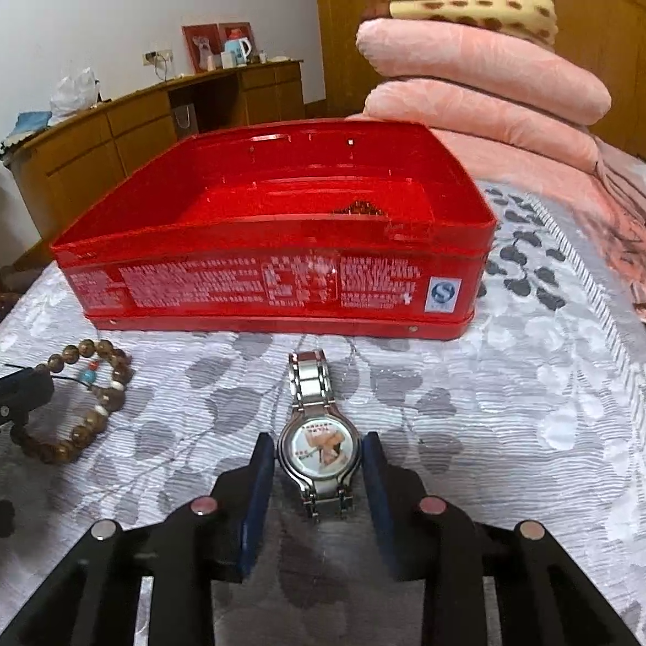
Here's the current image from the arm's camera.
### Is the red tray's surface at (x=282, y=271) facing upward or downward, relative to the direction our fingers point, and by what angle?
down by 36°

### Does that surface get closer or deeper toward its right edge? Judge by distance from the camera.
closer

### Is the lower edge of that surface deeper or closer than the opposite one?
deeper

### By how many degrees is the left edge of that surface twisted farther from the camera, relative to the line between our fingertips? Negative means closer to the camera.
6

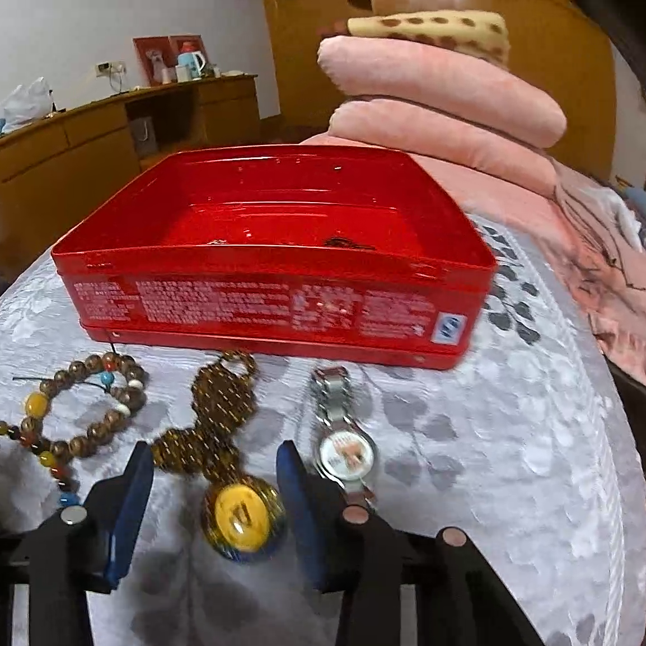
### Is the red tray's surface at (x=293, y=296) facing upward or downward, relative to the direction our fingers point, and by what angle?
down by 34°

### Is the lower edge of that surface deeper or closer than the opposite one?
deeper

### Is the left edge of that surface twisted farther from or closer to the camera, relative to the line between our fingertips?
farther

